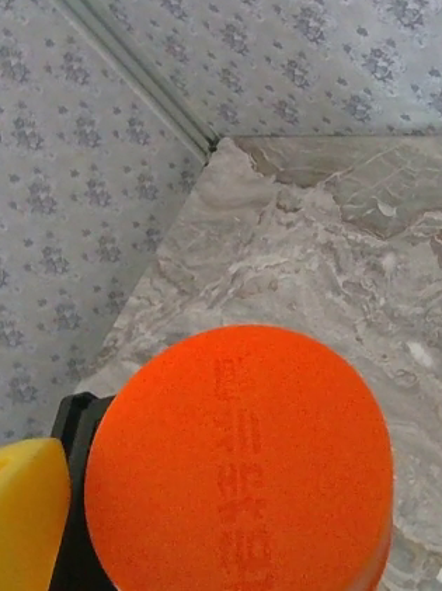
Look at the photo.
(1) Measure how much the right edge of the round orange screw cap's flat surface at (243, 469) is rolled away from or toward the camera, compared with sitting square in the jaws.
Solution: 4° toward the camera
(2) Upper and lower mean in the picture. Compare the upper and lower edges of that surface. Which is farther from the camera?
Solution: the upper edge
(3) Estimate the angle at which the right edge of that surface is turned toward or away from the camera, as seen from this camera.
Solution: 6° toward the camera
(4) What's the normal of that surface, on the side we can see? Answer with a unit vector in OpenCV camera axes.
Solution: x=-0.13, y=-0.59, z=-0.80
